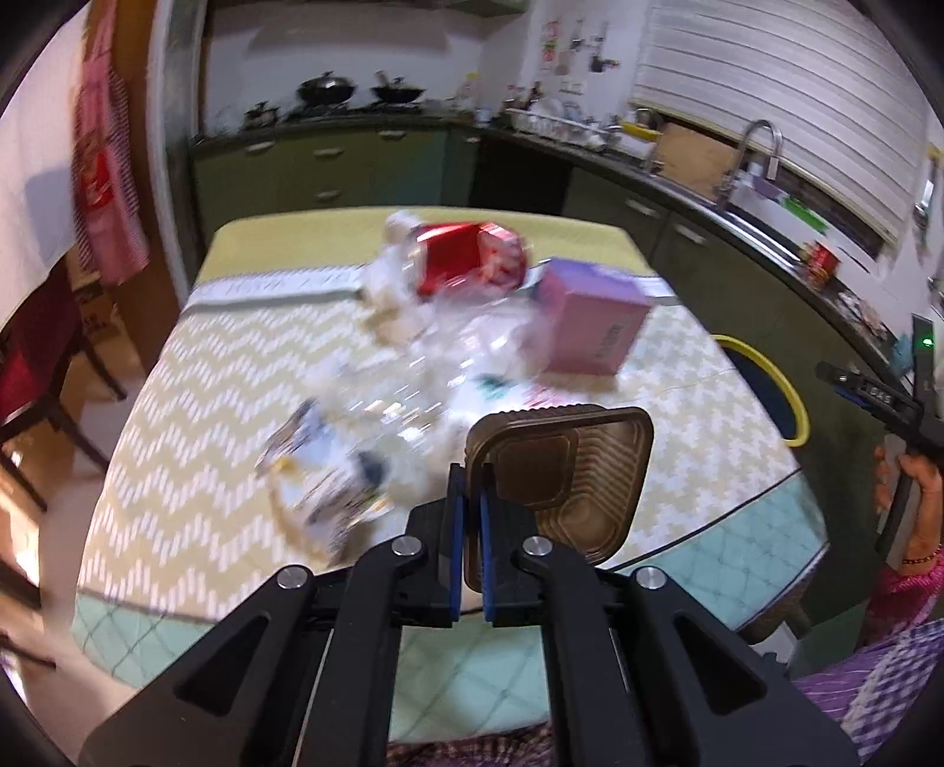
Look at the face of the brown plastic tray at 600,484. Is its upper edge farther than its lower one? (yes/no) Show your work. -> Normal (right, down, forward): [-0.61, 0.14, -0.78]
Result: no
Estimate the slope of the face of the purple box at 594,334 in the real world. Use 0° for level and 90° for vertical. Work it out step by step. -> Normal (right, down, forward): [0.06, 0.72, -0.69]
Up: [0.14, -0.70, -0.70]
Result: 89 degrees
